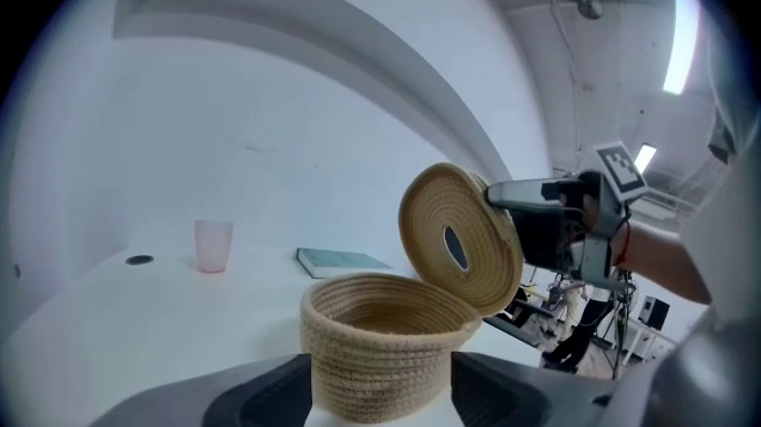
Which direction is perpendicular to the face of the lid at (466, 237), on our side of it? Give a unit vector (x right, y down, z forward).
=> [-0.79, 0.22, -0.57]
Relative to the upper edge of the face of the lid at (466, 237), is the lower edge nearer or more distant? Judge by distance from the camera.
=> More distant
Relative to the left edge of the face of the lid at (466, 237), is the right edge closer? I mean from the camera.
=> Yes
